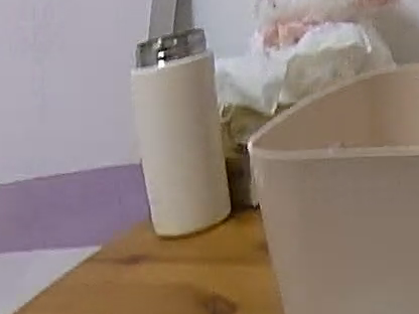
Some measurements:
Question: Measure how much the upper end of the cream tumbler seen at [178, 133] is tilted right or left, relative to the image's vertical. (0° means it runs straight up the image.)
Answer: 6° left.

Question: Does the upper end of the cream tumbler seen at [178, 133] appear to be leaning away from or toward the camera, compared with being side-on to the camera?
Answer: Toward.

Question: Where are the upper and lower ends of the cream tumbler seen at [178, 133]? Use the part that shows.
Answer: [169, 34] and [191, 233]

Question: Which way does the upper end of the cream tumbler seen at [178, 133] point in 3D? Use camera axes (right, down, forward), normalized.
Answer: [-0.16, -0.95, -0.25]

